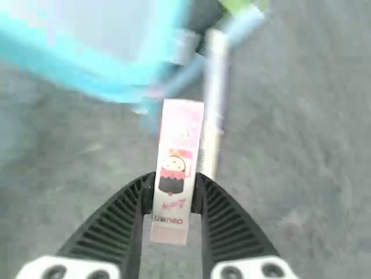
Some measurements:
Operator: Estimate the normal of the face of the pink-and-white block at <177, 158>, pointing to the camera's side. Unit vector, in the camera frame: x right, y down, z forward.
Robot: x=0.03, y=0.12, z=-0.99
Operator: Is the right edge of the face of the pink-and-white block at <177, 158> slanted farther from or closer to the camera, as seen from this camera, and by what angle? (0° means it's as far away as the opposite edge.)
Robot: 0 degrees
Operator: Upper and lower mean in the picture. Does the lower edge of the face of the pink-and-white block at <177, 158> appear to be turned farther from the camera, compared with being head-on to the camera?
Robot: Yes
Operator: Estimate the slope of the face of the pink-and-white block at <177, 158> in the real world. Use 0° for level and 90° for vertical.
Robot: 1 degree
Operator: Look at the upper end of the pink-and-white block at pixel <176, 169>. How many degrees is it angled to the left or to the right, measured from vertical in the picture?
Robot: To the right by 7 degrees
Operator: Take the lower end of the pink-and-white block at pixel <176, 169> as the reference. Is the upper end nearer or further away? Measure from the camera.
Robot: Nearer
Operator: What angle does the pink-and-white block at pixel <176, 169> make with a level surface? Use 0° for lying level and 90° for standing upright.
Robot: 2 degrees
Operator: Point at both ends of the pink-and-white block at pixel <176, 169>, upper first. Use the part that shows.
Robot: <184, 99> and <168, 243>
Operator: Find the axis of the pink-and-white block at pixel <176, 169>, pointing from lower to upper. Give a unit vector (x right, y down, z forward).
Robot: x=0.12, y=-0.98, z=-0.13
